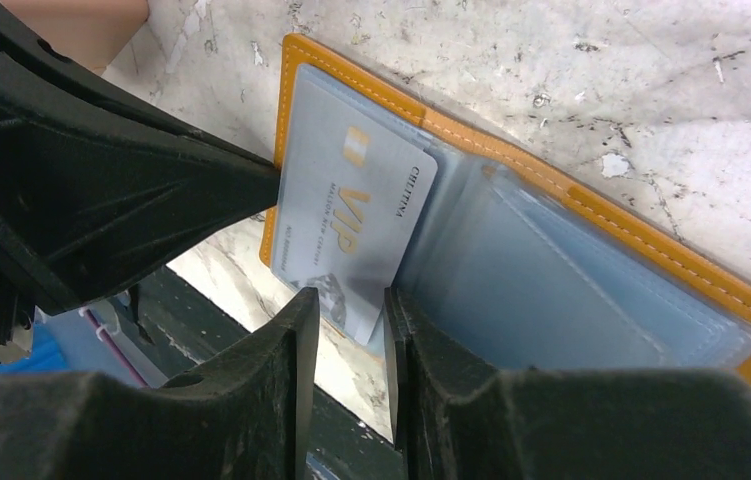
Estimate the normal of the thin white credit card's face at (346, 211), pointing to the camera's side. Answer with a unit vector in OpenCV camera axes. [-0.59, 0.35, -0.72]
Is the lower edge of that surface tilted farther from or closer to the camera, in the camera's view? Farther from the camera.
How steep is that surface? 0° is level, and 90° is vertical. 1°.
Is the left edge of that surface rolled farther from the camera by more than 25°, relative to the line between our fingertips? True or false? True.
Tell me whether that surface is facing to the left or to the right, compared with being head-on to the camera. To the left.
